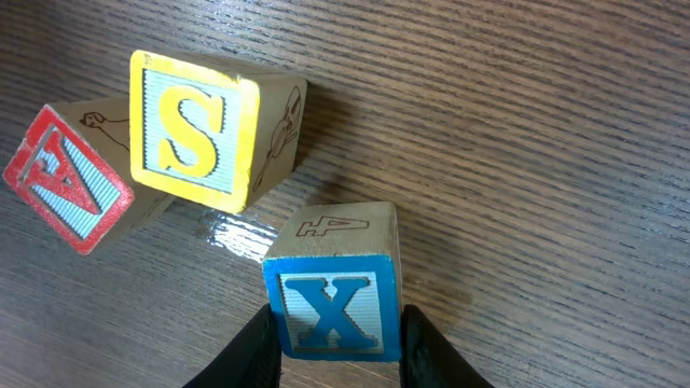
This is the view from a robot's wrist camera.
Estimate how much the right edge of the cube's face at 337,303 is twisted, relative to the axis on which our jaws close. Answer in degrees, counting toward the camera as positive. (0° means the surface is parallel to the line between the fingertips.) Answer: 9
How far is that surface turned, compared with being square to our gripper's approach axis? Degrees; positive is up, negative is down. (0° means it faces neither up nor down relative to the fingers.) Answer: 5
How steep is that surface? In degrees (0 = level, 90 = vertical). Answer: 3 deg
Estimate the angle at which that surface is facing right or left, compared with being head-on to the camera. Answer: left by 13 deg
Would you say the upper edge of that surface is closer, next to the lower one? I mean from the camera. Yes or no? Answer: yes
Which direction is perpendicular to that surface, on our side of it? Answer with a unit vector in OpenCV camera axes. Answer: (-0.16, 0.33, -0.93)
